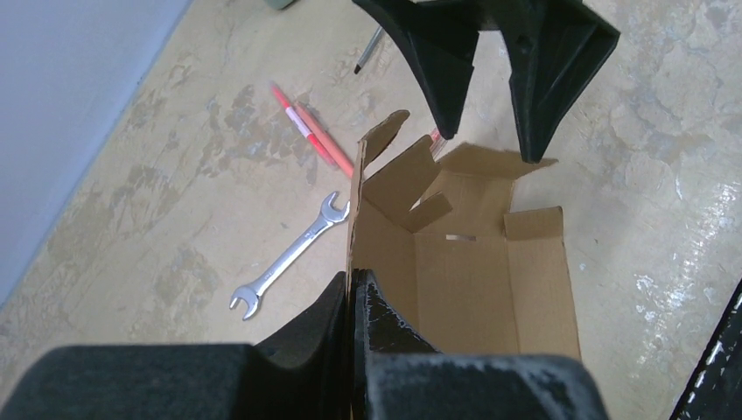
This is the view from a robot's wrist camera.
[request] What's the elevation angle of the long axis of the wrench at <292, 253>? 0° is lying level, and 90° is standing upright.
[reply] 1 degree
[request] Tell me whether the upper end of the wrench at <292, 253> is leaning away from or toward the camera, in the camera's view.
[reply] toward
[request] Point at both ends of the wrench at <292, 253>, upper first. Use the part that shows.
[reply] <346, 199> and <234, 311>
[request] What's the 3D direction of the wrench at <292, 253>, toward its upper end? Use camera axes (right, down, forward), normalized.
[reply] [0.71, -0.70, -0.08]
